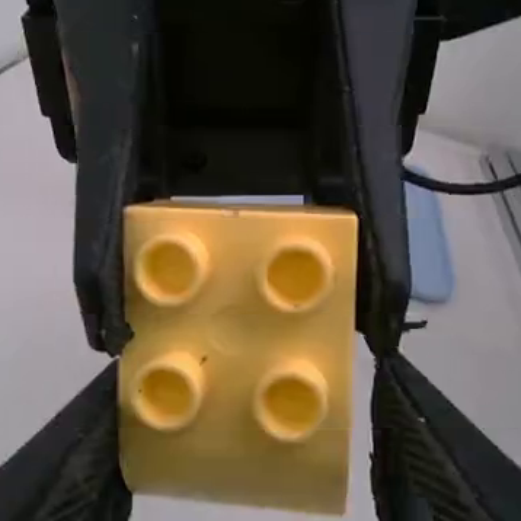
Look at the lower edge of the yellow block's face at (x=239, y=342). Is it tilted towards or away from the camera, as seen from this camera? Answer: Away.
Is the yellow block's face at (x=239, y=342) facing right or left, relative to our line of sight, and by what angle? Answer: 8° left.
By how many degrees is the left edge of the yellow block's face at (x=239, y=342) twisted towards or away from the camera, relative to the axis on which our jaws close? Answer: 6° away.
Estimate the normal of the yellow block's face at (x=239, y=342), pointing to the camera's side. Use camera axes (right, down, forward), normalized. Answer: (-0.09, 0.18, -0.98)
